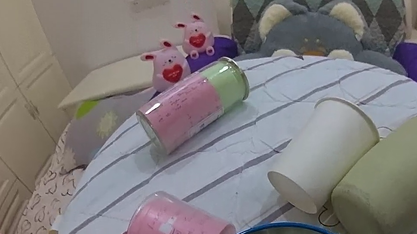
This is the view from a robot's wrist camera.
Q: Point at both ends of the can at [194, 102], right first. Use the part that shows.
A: [243, 71] and [147, 137]
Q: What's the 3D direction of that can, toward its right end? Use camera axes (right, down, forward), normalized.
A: (0.77, -0.54, 0.34)
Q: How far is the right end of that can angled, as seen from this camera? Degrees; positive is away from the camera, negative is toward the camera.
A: 20
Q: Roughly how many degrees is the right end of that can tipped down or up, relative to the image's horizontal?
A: Up by 34°.
